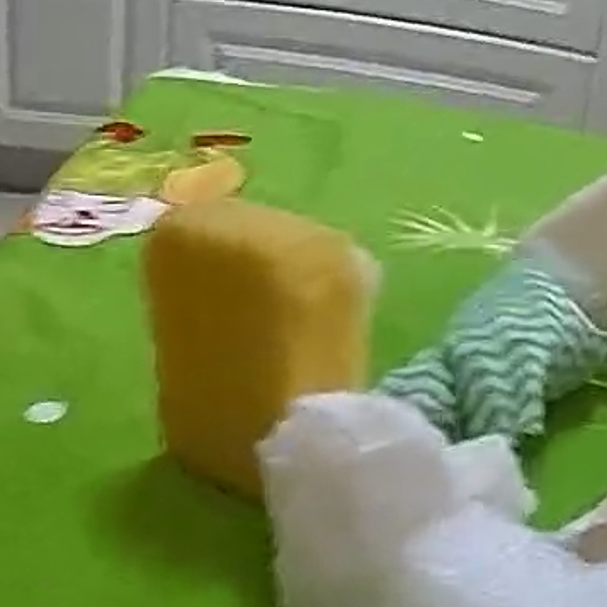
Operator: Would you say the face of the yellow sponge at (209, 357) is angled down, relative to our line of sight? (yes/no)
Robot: yes
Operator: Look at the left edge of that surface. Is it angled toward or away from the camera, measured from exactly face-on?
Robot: away
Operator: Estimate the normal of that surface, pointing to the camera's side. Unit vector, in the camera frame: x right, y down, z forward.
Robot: x=-0.61, y=0.36, z=-0.70
